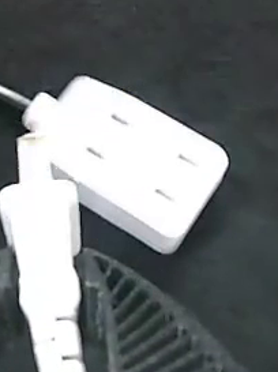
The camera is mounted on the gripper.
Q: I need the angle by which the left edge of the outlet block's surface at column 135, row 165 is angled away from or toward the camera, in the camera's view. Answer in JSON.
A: {"direction": "toward", "degrees": 1}
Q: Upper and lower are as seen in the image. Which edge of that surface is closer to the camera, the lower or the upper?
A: the lower edge
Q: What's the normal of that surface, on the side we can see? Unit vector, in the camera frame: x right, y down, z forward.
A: [0.02, -0.23, -0.97]
